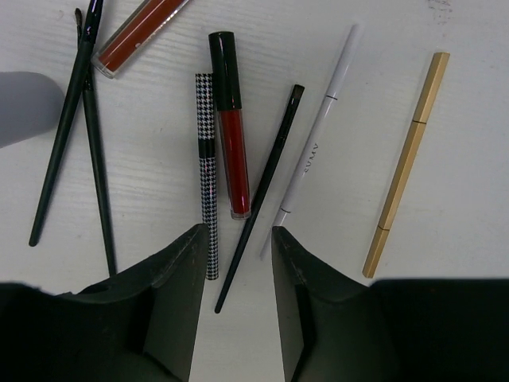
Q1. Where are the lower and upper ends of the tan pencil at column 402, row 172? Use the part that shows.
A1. column 366, row 277 and column 442, row 53

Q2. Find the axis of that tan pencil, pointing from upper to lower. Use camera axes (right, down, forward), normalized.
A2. x=-0.17, y=0.93, z=0.32

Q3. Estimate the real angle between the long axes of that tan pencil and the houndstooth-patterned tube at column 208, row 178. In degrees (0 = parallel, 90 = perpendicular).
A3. 10 degrees

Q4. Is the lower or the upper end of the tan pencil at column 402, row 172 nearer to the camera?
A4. upper

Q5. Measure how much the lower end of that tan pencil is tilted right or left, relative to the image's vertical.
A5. 19 degrees left

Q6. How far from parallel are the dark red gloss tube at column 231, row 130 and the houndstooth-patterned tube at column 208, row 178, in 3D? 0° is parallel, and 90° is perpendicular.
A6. 5 degrees

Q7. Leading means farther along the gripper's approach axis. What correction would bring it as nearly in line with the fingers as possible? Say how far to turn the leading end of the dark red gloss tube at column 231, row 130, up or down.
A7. turn it 63 degrees down

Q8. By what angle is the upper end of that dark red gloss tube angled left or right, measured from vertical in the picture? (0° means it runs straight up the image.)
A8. 7 degrees left

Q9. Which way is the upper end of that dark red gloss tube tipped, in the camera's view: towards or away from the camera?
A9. towards

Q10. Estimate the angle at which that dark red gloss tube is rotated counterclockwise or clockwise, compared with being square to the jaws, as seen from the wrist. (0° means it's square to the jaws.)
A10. 6 degrees counterclockwise

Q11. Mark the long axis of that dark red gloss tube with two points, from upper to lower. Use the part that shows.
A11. column 220, row 31 and column 241, row 219

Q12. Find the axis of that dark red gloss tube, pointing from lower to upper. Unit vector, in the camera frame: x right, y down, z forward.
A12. x=-0.09, y=-0.92, z=-0.38

